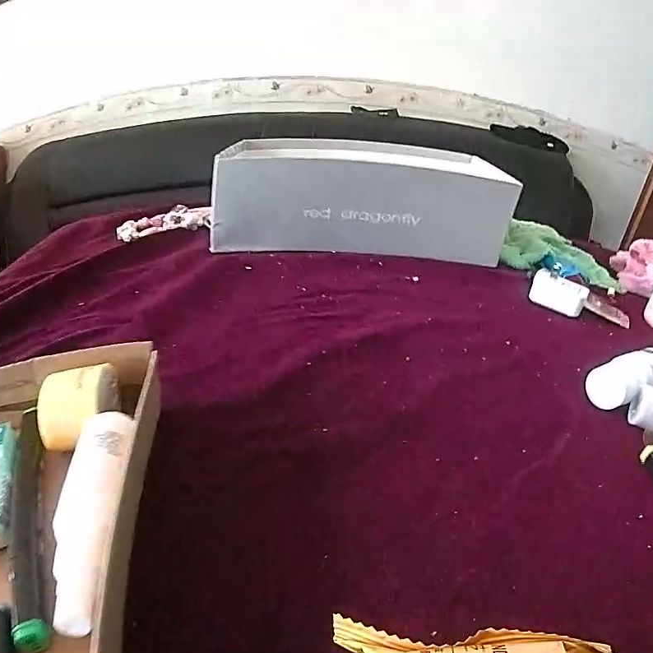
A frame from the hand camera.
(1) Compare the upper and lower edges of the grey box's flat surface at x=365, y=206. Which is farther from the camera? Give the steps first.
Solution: Normal (right, down, forward): (0.03, 0.44, -0.90)
Result: The lower edge
